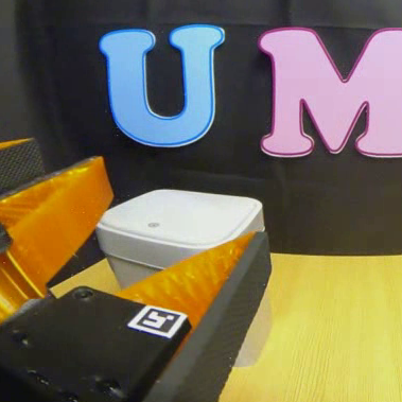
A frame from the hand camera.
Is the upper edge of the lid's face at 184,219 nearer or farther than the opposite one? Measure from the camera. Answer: farther
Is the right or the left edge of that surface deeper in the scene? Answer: the left edge
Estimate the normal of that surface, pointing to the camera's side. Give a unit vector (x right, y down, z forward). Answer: (-0.09, -0.93, -0.35)
